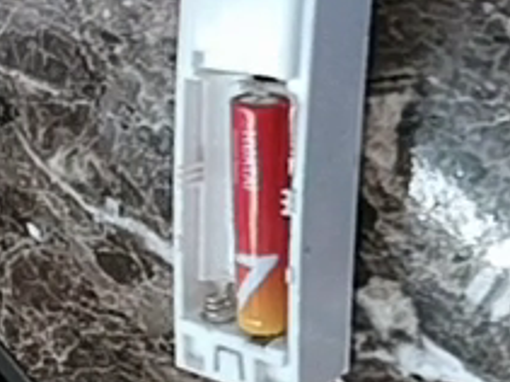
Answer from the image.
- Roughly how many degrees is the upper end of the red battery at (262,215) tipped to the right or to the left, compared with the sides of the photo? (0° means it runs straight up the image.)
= 0°
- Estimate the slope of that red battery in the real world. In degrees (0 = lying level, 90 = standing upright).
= 4°
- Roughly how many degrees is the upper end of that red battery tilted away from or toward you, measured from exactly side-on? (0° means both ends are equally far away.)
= Toward by 20°
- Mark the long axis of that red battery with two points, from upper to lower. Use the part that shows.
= (265,92) and (263,337)
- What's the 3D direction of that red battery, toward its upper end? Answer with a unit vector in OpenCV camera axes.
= (0.01, -0.95, -0.30)
